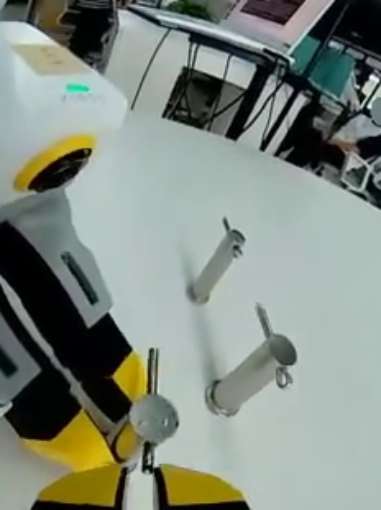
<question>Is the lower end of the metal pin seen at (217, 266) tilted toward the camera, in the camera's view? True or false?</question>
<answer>false</answer>
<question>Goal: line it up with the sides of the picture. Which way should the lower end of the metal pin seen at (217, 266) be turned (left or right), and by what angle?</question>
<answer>turn it right by 35°</answer>
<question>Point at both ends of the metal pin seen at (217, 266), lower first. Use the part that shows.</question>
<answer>(192, 301) and (242, 230)</answer>
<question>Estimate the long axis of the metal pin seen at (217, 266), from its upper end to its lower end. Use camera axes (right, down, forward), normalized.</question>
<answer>x=-0.42, y=0.69, z=0.59</answer>
